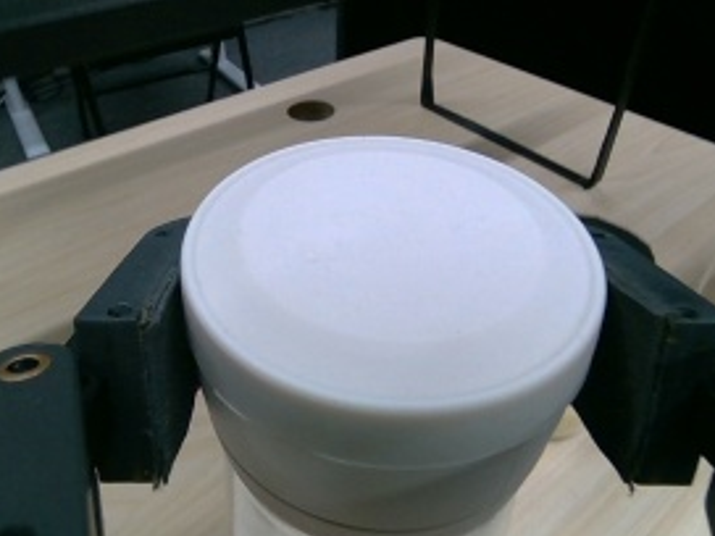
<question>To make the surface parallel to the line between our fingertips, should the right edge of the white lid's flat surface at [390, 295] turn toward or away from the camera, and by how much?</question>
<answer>0 degrees.</answer>
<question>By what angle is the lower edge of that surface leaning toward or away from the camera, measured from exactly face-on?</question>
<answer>Toward the camera by 43 degrees.</answer>
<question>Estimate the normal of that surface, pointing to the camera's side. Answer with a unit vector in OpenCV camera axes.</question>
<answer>x=0.05, y=-0.72, z=-0.70</answer>
